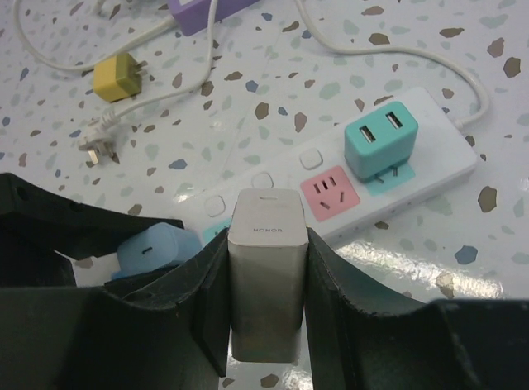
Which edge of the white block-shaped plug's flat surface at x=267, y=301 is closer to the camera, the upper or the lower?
Upper.
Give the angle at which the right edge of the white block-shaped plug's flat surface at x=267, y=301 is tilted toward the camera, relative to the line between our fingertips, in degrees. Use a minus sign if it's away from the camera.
-1
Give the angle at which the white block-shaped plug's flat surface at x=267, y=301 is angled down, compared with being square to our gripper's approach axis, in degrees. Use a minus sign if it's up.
-27
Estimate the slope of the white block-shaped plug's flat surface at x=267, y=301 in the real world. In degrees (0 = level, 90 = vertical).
45°.
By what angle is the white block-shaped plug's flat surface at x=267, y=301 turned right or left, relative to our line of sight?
Right by 1°.
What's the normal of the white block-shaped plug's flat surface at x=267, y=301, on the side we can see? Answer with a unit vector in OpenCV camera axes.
[0.00, 0.38, -0.92]
